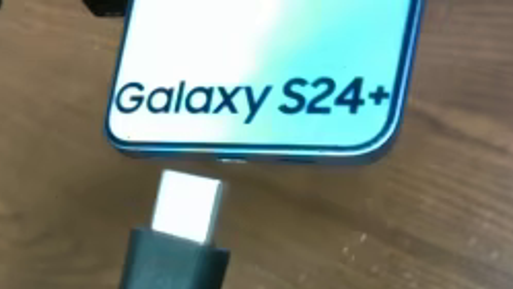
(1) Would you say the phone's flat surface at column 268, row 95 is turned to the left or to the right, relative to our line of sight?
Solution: left
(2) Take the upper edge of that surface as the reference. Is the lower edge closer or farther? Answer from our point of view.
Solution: closer
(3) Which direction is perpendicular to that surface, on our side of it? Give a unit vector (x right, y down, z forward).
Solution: (-0.22, -0.43, -0.87)
